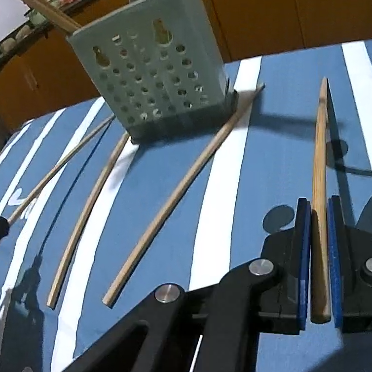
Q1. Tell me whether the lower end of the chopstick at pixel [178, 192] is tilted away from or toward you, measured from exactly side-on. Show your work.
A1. Ends: lower [106, 305]; upper [262, 84]
Axis, upper to lower (right, down, forward): (-0.56, 0.76, -0.33)
Result: Toward

